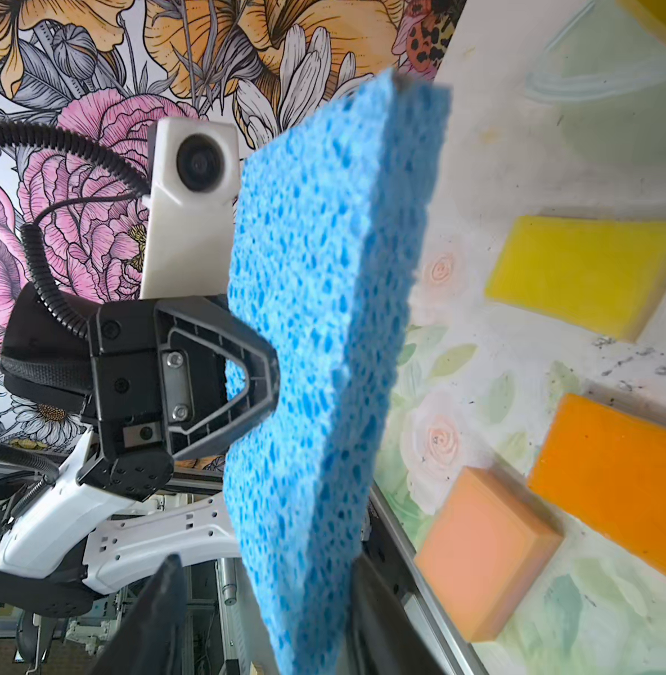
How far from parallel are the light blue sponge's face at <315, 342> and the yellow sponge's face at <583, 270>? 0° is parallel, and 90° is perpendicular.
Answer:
7 degrees
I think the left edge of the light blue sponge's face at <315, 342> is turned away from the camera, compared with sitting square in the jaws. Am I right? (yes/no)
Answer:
yes
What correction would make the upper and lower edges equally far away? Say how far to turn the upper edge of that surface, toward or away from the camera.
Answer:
turn it 6 degrees toward the camera
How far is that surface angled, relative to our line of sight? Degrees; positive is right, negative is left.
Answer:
-59
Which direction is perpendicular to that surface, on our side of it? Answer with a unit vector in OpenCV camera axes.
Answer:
(-0.83, -0.06, -0.55)
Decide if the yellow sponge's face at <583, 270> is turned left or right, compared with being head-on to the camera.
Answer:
left
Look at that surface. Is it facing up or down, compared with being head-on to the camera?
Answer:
up
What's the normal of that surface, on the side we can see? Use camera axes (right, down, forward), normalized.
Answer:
(-0.85, -0.17, -0.51)
